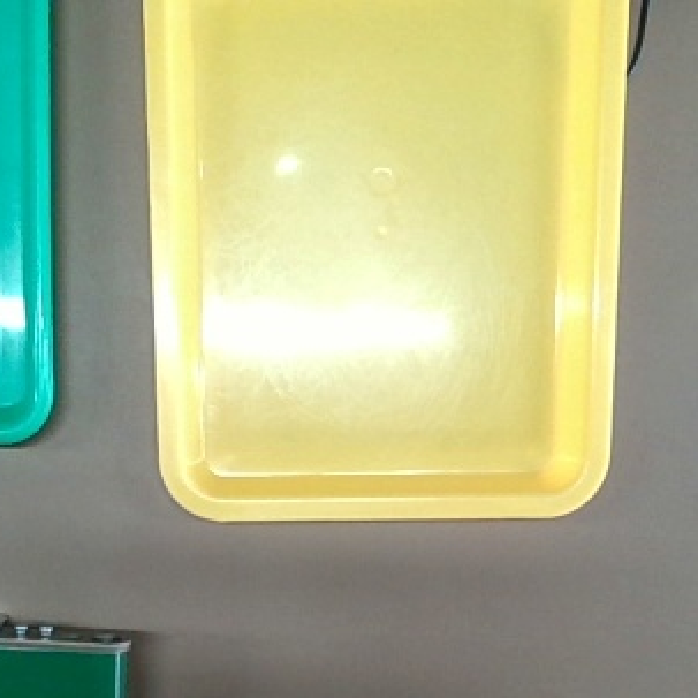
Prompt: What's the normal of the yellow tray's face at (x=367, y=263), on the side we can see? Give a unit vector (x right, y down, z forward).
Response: [0.08, -0.08, -0.99]

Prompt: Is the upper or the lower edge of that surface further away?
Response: upper

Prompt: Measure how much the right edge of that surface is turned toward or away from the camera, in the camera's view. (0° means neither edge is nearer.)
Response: 6° away

